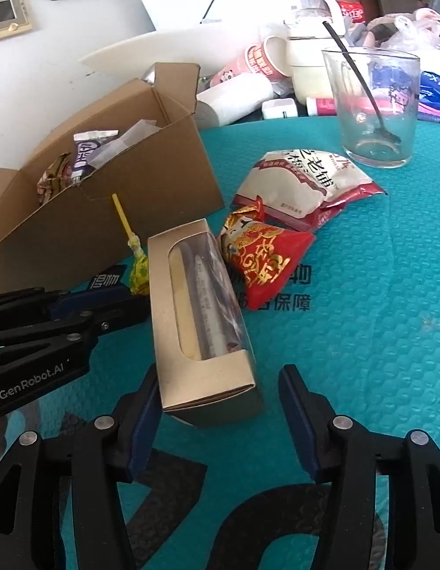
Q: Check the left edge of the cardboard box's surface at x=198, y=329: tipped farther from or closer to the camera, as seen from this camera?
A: farther
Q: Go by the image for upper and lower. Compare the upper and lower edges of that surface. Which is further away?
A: the upper edge
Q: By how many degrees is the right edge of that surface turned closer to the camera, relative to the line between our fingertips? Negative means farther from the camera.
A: 12
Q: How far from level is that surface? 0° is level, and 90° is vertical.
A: 5 degrees
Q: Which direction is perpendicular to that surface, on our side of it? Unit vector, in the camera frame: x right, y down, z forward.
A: [-0.22, -0.59, -0.78]
